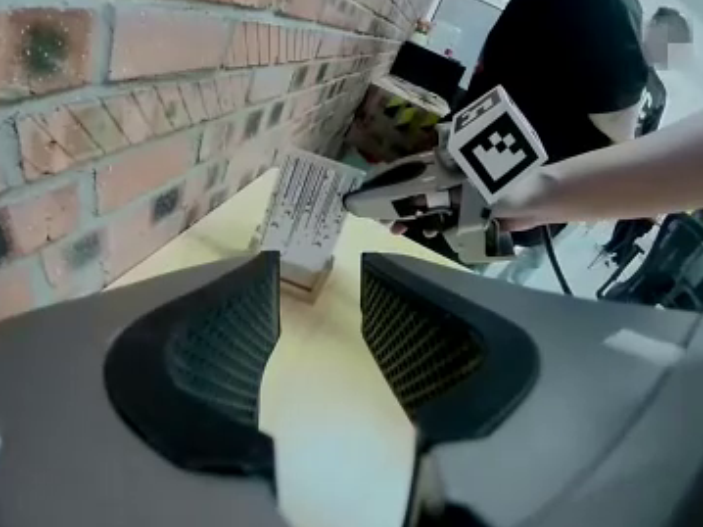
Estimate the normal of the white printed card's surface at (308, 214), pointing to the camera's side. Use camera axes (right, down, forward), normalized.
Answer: (-0.01, 0.58, -0.81)
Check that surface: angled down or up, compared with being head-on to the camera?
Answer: Down.
